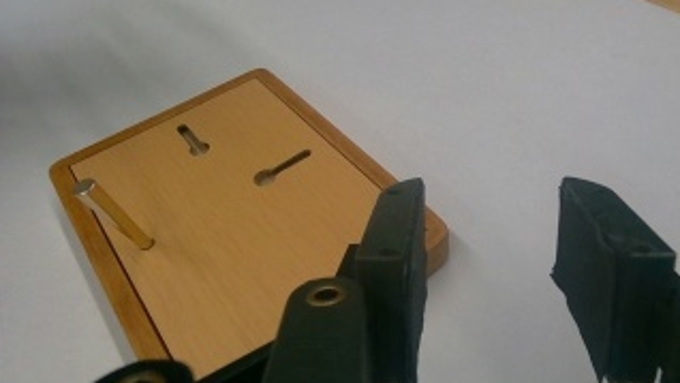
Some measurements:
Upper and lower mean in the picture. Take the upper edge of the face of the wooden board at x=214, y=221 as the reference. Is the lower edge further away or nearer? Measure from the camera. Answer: Nearer
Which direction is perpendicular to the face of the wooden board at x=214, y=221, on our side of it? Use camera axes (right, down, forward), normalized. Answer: (-0.21, -0.64, -0.74)
